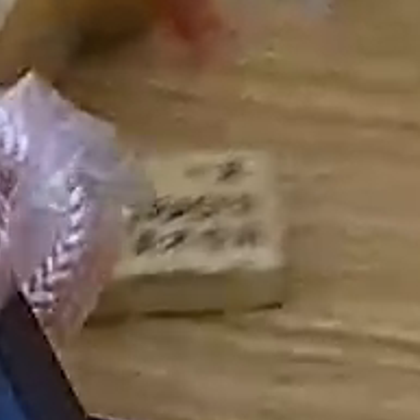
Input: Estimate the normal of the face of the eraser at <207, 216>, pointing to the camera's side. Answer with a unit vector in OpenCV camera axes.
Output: (0.14, -0.64, -0.75)
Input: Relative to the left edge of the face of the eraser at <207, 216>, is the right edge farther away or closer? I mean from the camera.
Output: Farther away.
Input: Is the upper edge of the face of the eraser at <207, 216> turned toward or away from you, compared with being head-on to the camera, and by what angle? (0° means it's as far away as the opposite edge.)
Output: Away by 40 degrees.
